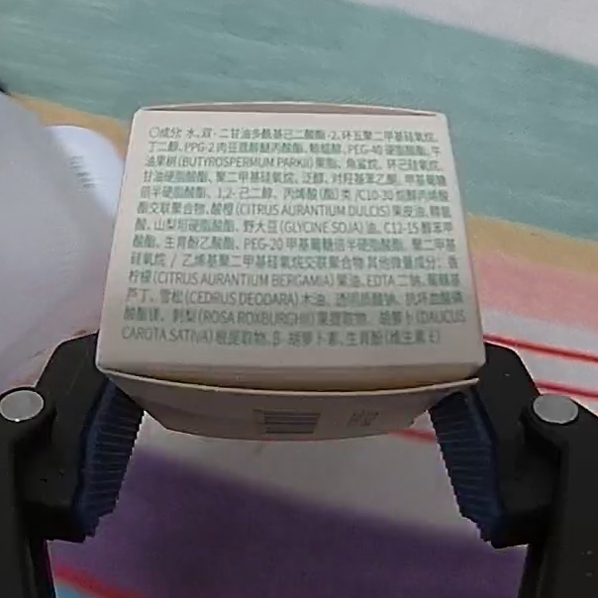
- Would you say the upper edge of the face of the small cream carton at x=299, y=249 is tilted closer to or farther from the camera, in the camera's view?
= Farther
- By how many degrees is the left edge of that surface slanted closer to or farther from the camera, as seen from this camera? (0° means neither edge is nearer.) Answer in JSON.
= {"direction": "closer", "degrees": 4}
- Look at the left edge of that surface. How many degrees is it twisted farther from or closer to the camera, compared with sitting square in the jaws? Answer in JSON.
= {"direction": "closer", "degrees": 1}
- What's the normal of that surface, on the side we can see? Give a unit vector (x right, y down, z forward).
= (0.06, -0.28, -0.96)
